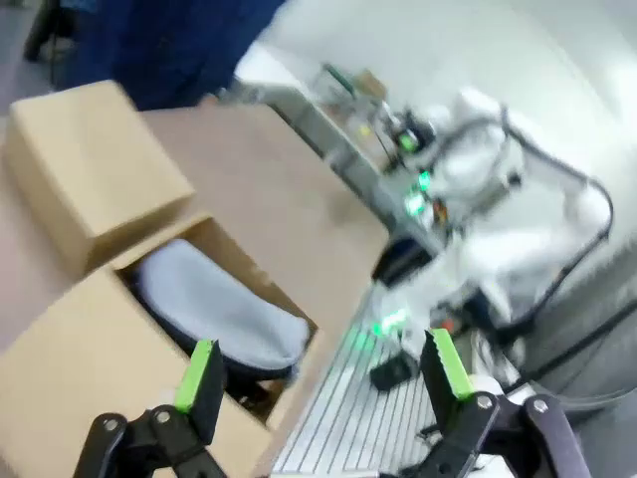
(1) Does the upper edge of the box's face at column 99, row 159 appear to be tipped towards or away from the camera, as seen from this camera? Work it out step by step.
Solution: Normal (right, down, forward): [0.66, -0.54, -0.52]
Result: away from the camera
